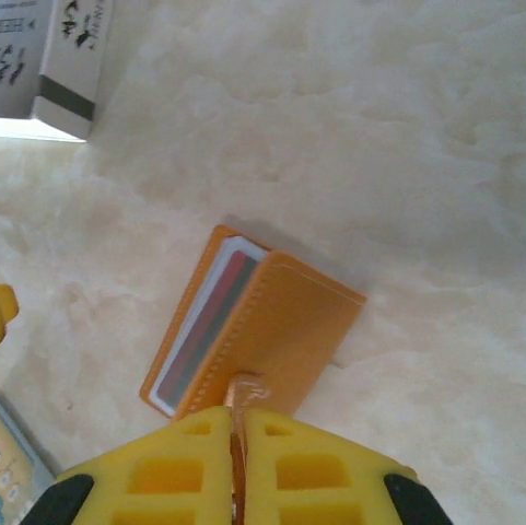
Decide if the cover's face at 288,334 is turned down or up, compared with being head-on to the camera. Down
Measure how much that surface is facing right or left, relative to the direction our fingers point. 27 deg right
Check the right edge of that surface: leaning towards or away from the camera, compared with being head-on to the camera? Away
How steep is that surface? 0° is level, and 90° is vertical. 57 deg
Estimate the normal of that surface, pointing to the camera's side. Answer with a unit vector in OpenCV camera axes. [0.51, 0.31, -0.80]
